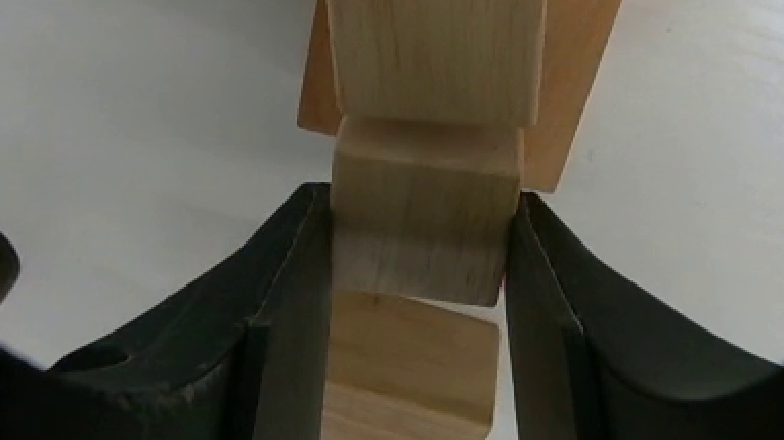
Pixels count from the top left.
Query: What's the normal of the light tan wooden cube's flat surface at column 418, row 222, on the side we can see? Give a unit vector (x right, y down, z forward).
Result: (-0.14, 0.61, -0.78)
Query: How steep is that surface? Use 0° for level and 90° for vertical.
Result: 8°
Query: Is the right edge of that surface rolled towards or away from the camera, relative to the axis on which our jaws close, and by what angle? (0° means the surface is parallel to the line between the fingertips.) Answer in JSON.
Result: {"direction": "towards", "degrees": 6}
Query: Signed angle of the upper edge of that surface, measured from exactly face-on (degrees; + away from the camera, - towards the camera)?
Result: -38
